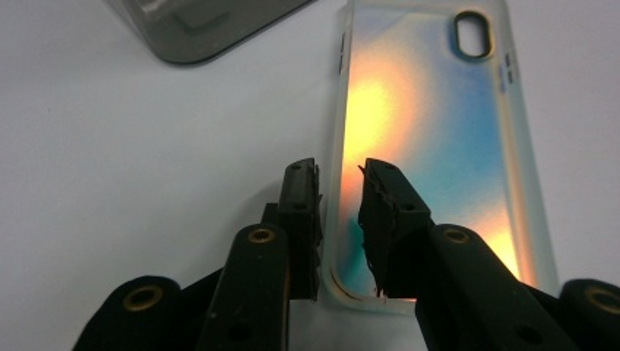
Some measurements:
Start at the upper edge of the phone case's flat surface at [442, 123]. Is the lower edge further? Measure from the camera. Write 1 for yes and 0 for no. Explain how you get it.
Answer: Normal (right, down, forward): (0.02, -0.41, -0.91)
Result: 0
